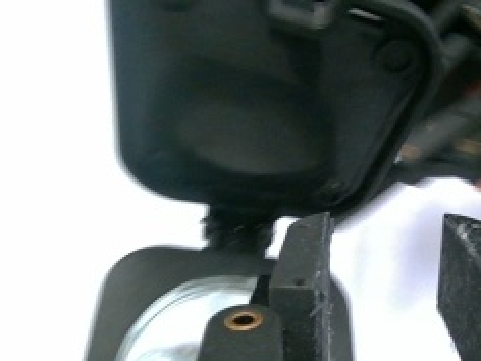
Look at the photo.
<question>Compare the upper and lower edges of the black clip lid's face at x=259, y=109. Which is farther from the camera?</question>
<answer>lower</answer>
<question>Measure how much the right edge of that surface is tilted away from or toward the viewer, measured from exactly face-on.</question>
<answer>toward by 3 deg</answer>
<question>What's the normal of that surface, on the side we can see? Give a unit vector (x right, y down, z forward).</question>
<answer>(-0.06, 0.72, -0.70)</answer>
